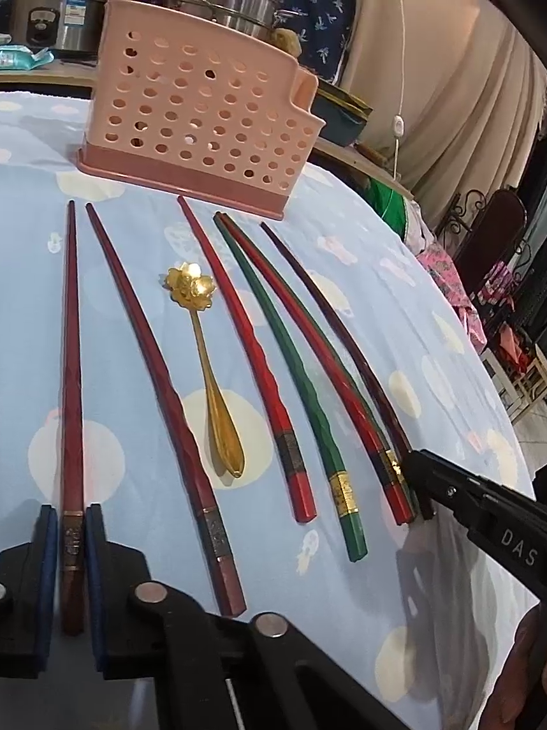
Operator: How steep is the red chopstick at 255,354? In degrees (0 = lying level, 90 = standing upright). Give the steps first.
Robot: Ends: upper 178,196; lower 307,522
Axis, lower to upper (right, down, forward): (-0.33, -0.79, 0.52)
Up: (0.51, -0.61, -0.61)
Result: 0 deg
